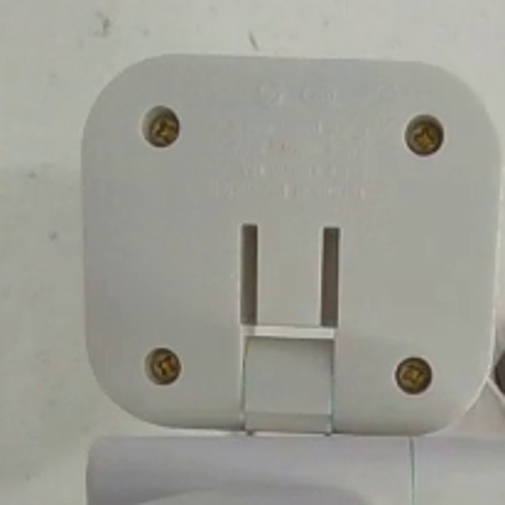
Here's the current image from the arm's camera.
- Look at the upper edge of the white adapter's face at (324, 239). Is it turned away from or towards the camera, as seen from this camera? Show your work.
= Normal (right, down, forward): (-0.14, -0.20, -0.97)
Result: away from the camera
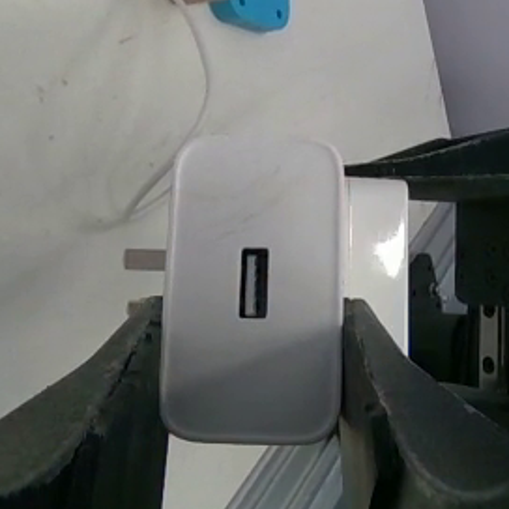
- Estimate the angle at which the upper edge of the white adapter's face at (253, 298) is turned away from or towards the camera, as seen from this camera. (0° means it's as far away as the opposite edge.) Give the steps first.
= Normal (right, down, forward): (0.00, -0.08, -1.00)
Result: 1° away from the camera
